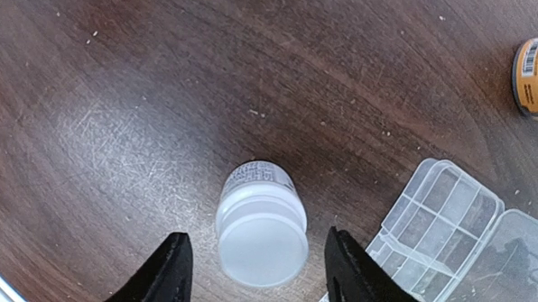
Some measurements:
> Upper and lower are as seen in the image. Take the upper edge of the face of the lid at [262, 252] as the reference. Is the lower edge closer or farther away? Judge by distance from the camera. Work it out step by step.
Normal (right, down, forward): [0.06, 0.17, -0.98]
Result: Farther away
